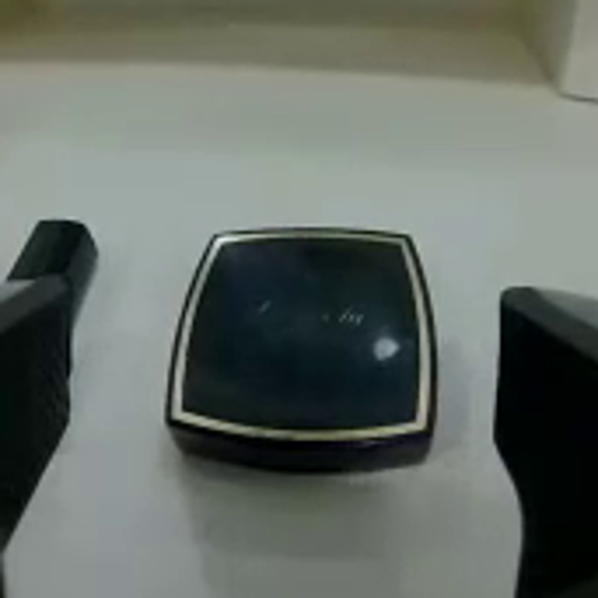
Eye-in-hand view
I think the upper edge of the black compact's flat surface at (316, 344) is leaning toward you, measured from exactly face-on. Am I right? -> no
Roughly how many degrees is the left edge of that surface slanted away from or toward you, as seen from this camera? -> away by 2 deg
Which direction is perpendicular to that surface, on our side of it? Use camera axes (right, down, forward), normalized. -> [-0.06, -0.55, -0.84]
